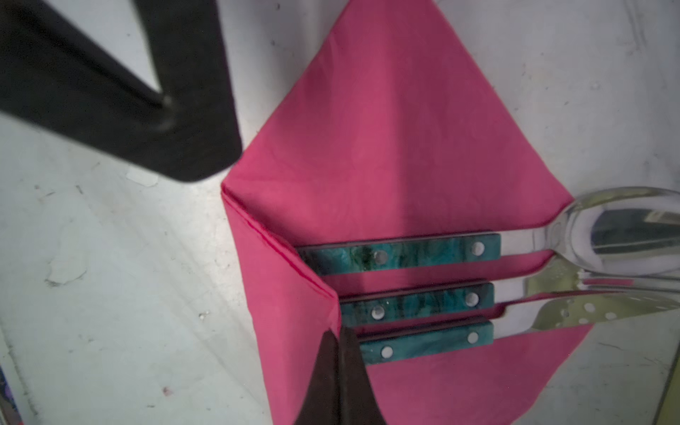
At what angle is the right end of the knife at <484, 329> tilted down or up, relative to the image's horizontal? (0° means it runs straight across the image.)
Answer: up by 11°
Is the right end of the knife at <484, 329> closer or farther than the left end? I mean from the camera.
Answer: farther
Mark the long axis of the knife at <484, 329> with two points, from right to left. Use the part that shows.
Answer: <670, 292> and <361, 353>
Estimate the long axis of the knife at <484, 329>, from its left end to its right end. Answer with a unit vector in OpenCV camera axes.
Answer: (0.98, -0.11, 0.14)
